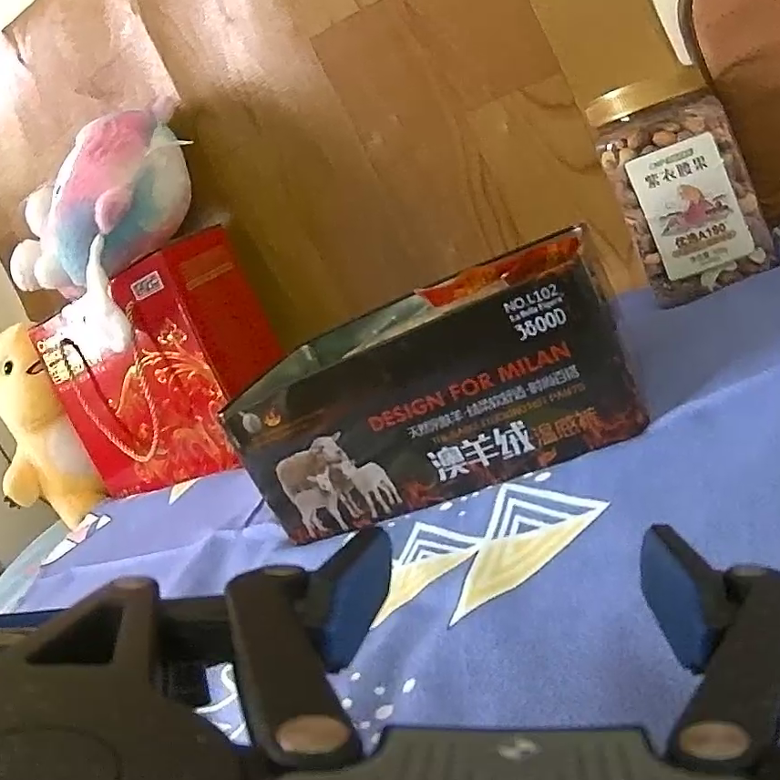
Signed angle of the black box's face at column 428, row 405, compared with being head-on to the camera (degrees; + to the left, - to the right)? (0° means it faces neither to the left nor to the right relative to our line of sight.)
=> 14
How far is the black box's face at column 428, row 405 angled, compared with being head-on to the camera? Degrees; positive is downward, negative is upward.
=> 23
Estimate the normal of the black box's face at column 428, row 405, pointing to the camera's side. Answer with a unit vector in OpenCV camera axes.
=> x=-0.28, y=0.36, z=-0.89
